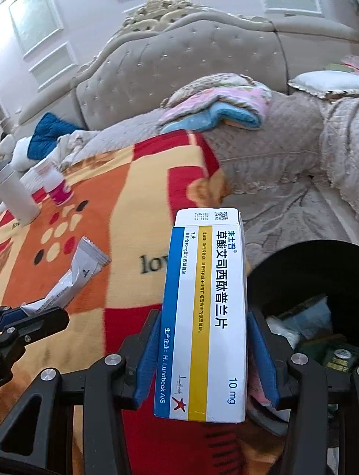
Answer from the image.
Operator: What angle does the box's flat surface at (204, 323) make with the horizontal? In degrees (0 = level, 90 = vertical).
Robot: 9°
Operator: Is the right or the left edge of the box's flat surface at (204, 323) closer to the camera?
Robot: right
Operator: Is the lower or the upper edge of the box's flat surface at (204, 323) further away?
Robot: upper
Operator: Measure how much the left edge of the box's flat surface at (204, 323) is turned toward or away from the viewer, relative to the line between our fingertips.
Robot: away by 10°
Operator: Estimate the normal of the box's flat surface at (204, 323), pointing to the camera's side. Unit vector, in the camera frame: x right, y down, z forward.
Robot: [-0.24, -0.58, -0.78]
